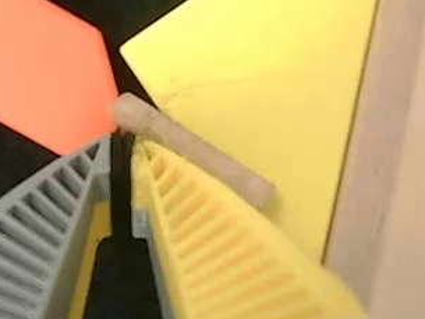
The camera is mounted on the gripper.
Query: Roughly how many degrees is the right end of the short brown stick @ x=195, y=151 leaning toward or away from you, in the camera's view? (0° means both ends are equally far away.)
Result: away from me by 11 degrees
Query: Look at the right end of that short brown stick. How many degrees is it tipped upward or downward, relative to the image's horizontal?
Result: downward by 31 degrees
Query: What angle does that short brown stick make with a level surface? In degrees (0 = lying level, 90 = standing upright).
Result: 3 degrees
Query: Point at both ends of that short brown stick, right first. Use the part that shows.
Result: x=280, y=201 and x=113, y=102
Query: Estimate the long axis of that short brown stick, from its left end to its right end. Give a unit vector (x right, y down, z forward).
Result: x=0.84, y=0.49, z=0.22
